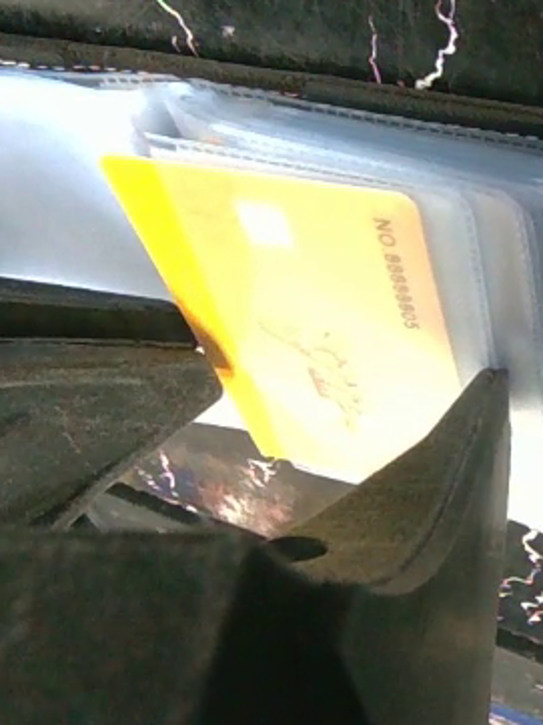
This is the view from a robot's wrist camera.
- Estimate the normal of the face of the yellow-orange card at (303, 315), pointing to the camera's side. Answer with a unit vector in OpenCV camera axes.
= [-0.43, 0.75, -0.49]
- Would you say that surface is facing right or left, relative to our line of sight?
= left
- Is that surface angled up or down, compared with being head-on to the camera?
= down
